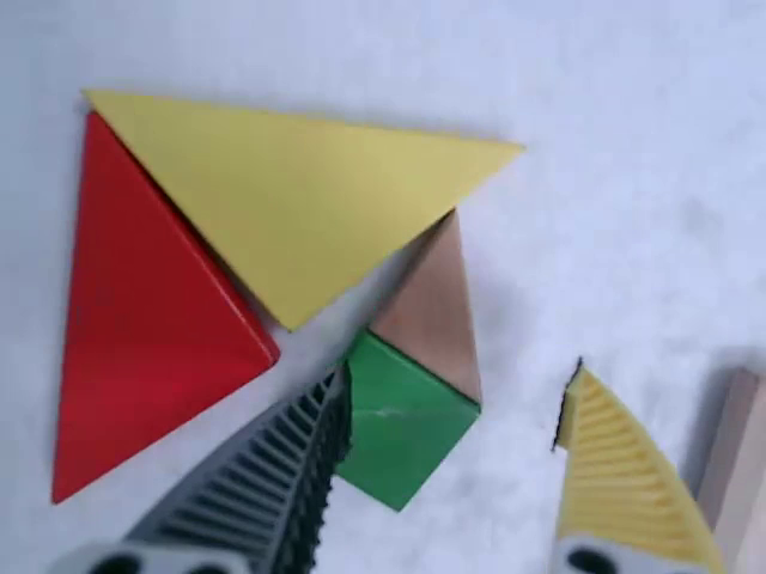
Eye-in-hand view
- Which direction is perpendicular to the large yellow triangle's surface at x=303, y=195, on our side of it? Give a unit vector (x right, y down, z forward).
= x=0.05, y=0.19, z=-0.98
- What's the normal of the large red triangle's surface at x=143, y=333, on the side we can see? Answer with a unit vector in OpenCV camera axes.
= x=0.00, y=0.21, z=-0.98
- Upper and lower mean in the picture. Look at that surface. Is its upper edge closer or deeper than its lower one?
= Closer
